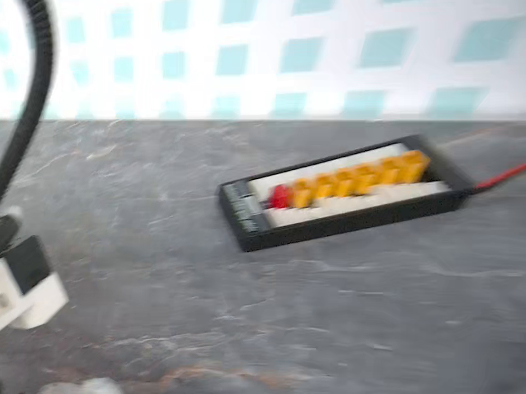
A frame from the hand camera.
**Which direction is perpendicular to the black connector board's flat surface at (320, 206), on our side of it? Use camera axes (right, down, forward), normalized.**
(0.13, -0.75, -0.65)

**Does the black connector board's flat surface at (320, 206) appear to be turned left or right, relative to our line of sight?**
Right

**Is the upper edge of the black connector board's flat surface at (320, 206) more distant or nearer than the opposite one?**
More distant

